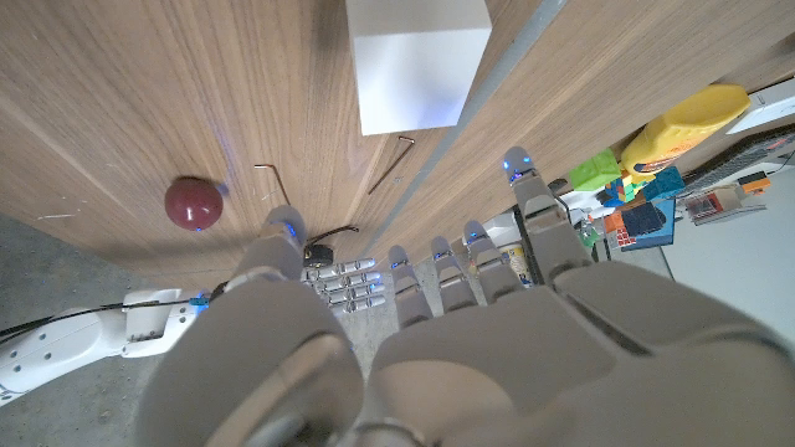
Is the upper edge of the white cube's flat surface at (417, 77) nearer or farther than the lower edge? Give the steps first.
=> Normal (right, down, forward): [0.17, 0.92, -0.35]
Result: Nearer.
